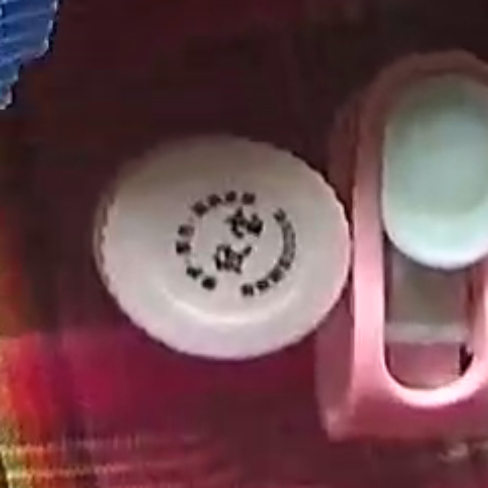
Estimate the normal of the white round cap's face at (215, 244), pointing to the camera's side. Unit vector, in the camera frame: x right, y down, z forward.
x=0.18, y=0.09, z=-0.98
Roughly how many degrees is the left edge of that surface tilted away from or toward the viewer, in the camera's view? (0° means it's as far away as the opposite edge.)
toward by 9 deg
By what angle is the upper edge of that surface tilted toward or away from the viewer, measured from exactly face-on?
toward by 5 deg
